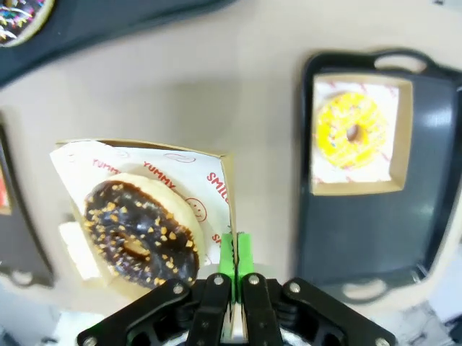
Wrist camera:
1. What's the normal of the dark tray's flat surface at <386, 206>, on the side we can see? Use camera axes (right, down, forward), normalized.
[-0.04, 0.35, -0.93]
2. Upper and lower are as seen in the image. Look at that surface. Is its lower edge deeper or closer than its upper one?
Deeper
